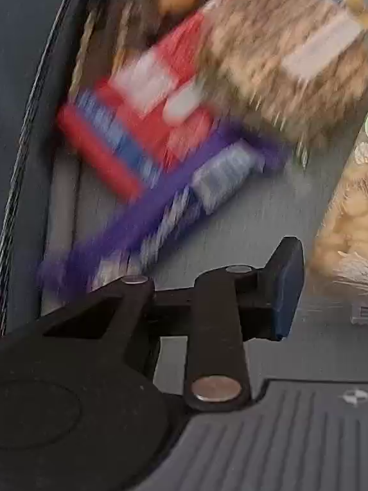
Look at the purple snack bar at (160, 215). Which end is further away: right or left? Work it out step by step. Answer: Ends: right (270, 128); left (54, 303)
Axis, left to right (right, down, forward): [0.76, -0.63, 0.14]
Result: Right
